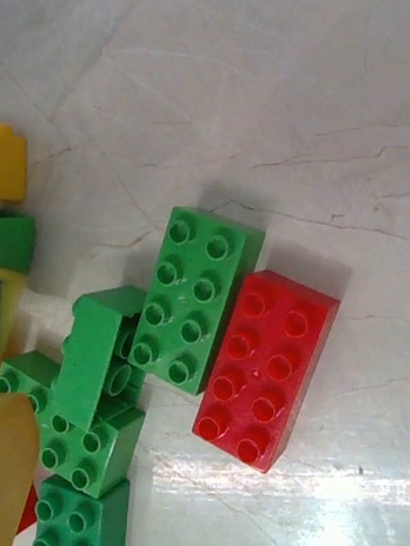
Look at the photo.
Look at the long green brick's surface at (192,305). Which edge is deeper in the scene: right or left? left
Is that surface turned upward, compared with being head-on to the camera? no
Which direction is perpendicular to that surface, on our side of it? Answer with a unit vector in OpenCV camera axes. (-0.43, 0.10, -0.90)
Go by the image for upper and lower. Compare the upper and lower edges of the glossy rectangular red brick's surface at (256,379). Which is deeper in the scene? lower
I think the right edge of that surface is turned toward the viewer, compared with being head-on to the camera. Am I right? yes
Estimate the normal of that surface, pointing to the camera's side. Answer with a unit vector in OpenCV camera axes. (-0.41, 0.08, -0.91)
